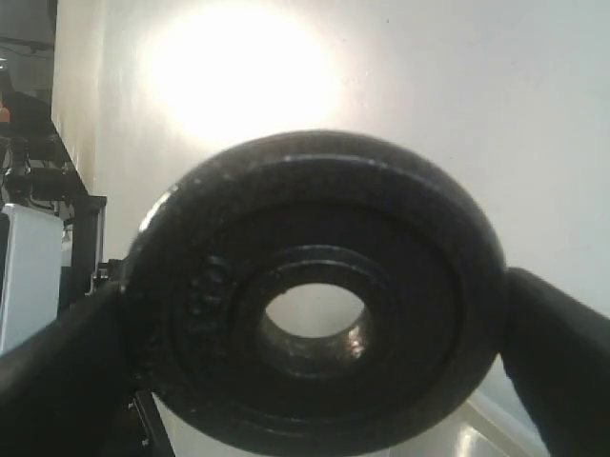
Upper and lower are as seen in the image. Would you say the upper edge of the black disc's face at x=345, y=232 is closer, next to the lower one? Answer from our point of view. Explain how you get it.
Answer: Normal (right, down, forward): [0.03, 0.35, -0.94]
Result: yes
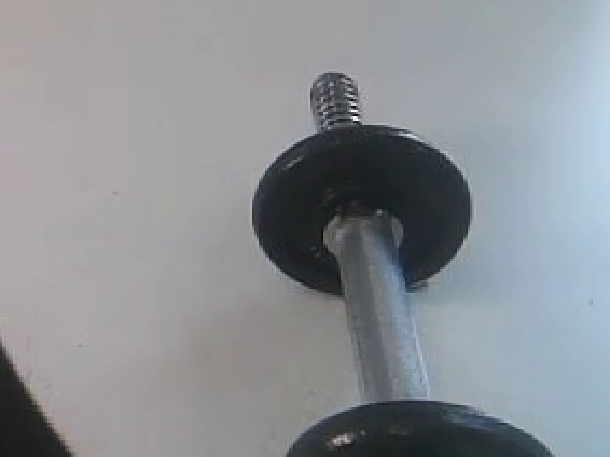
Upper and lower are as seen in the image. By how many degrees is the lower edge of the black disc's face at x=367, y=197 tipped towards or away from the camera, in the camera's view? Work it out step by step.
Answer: Normal (right, down, forward): [0.07, 0.56, -0.83]
Result: 33° away from the camera
